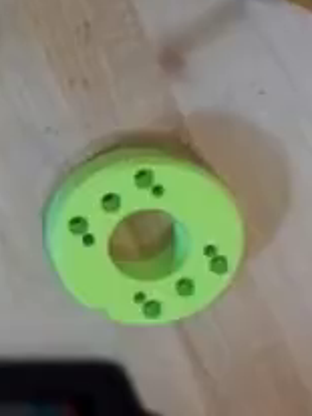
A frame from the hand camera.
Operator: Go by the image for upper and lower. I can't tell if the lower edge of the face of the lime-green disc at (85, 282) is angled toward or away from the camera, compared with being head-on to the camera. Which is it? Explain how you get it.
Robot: Normal (right, down, forward): x=0.34, y=0.38, z=-0.86
Result: Away
